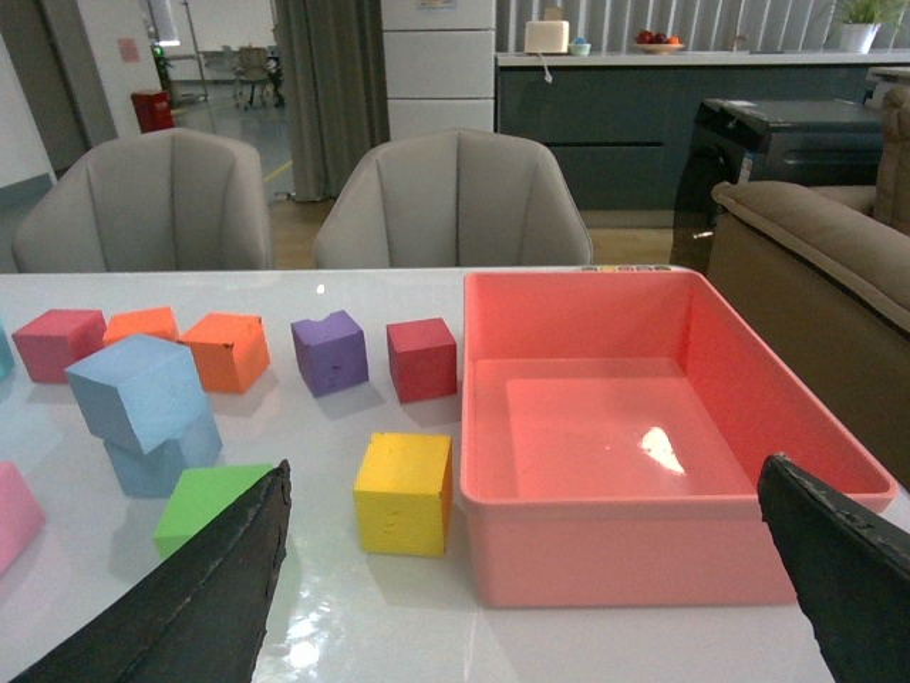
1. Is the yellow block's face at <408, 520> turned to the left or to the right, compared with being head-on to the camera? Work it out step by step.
Normal (right, down, forward): [-0.13, 0.52, -0.85]
Result: To the left
